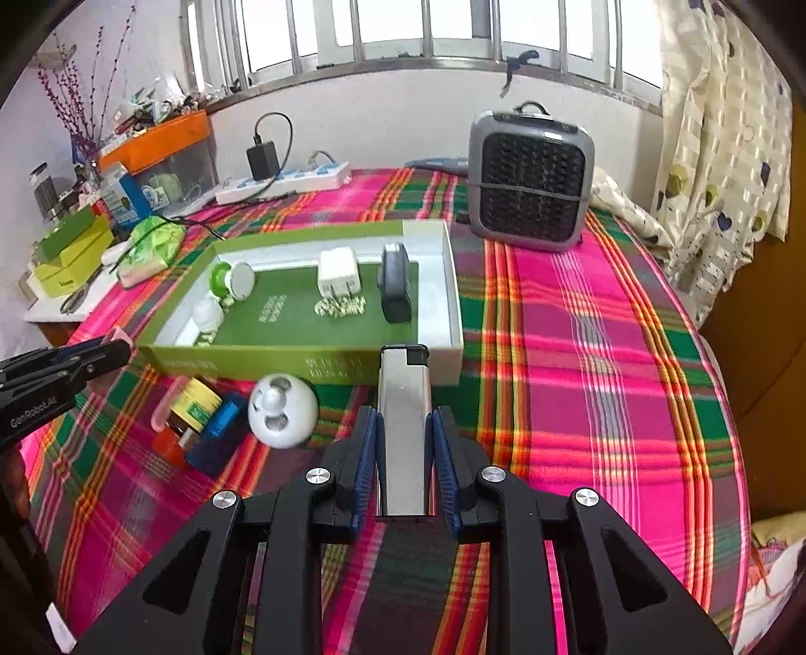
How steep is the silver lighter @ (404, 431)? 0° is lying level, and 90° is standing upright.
5°
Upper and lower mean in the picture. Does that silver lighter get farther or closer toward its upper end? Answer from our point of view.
farther
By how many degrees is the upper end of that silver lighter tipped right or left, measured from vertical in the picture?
2° left
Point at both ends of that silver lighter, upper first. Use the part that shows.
(401, 344) and (408, 517)
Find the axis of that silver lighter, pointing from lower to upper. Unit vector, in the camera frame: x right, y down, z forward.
x=-0.04, y=-0.76, z=0.64
